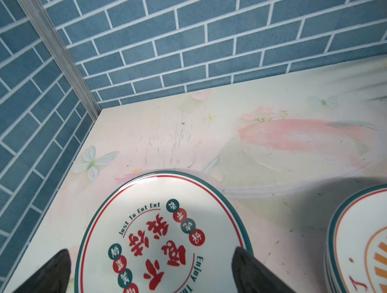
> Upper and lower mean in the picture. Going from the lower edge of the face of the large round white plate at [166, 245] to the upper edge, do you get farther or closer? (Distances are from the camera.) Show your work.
Normal (right, down, forward): x=-0.12, y=-0.67, z=-0.74
Result: Farther
